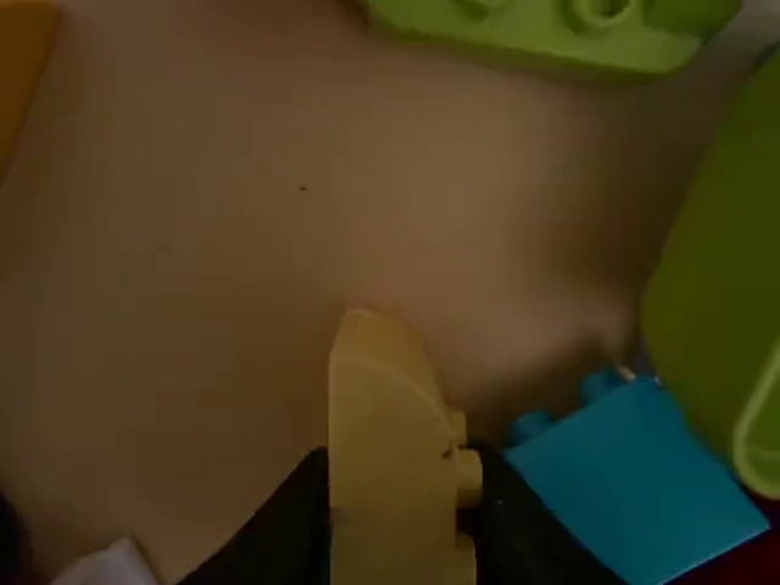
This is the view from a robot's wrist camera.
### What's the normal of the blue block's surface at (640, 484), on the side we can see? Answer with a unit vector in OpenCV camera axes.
x=-0.35, y=-0.37, z=-0.86

